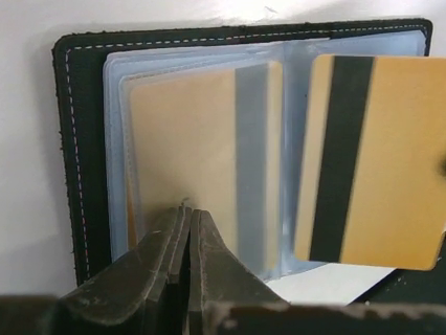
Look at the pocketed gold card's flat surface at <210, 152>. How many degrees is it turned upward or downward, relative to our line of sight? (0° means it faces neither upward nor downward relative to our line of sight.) 19° down
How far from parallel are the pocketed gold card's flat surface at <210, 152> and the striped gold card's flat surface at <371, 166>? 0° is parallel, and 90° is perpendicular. 41°
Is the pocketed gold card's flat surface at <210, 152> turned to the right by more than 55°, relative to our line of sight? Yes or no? no
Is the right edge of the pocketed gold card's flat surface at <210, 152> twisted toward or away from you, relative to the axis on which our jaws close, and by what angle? 30° away
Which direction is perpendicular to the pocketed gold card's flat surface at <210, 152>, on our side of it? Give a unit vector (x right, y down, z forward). (0.52, 0.31, -0.79)
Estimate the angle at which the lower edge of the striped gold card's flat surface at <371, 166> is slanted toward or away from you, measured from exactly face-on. 24° away
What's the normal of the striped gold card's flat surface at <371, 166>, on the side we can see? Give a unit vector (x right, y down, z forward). (-0.17, 0.41, -0.90)
